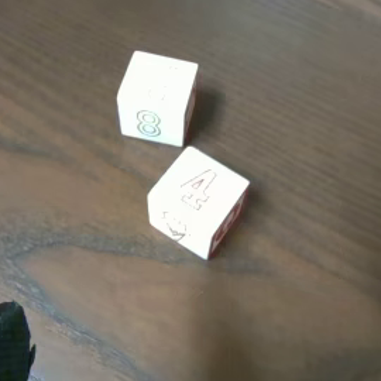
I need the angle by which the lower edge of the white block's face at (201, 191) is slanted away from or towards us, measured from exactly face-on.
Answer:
towards by 26°
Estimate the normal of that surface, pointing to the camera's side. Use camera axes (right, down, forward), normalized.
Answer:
x=0.05, y=-0.44, z=-0.90
